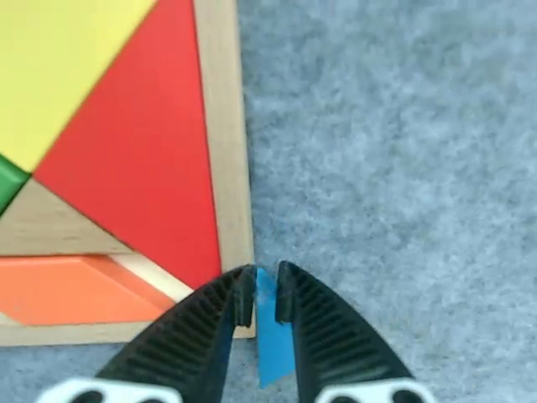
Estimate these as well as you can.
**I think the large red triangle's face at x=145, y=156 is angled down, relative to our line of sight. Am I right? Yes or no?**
yes

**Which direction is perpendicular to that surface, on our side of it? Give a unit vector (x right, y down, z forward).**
x=-0.01, y=0.45, z=-0.89

